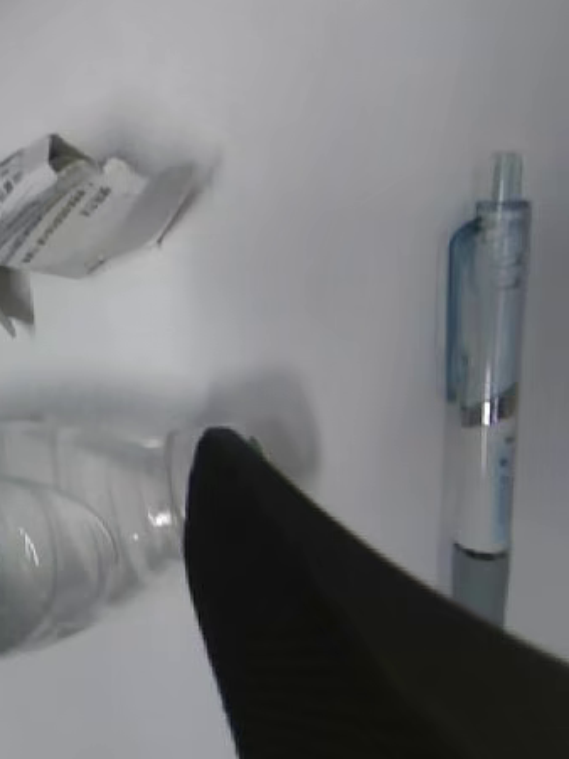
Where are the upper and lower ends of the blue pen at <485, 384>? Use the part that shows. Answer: <496, 154> and <474, 619>
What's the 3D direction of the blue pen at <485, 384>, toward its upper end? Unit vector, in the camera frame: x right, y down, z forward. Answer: (0.02, -0.97, -0.23)
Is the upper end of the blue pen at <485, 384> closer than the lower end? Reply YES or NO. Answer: YES
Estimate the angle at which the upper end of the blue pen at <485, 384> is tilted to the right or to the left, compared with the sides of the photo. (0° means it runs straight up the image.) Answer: To the right by 3°
